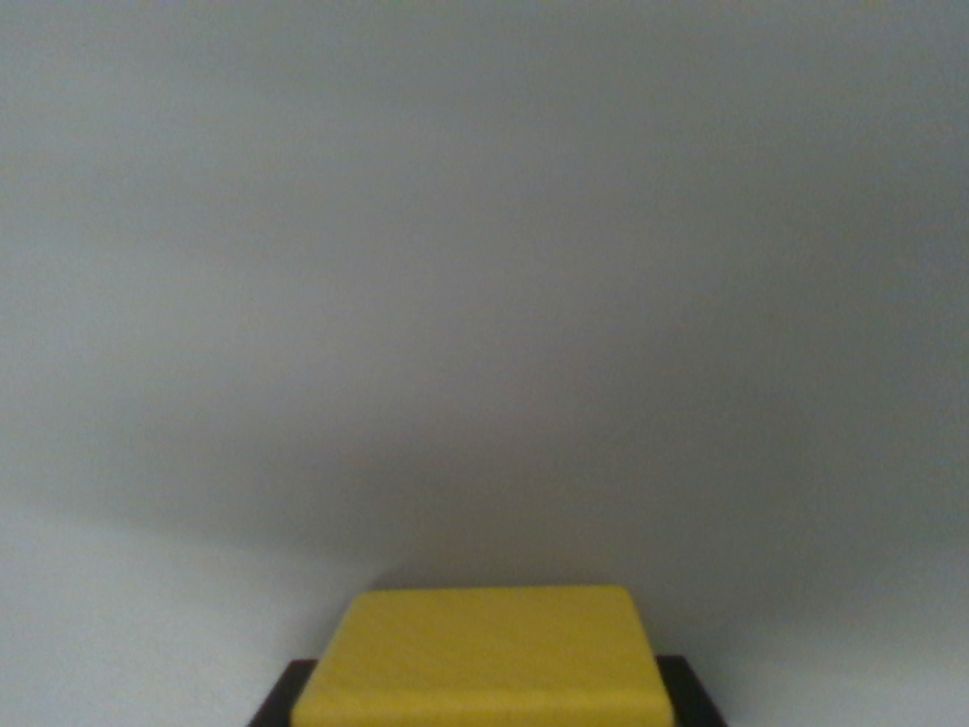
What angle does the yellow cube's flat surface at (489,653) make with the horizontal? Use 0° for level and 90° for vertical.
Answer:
82 degrees.
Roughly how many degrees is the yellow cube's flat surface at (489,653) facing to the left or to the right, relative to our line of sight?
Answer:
To the left by 3 degrees.
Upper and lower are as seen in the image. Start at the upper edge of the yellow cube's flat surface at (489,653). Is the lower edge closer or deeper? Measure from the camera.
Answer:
Closer.
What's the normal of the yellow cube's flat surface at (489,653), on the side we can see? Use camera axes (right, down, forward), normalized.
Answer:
x=-0.03, y=-0.98, z=-0.19
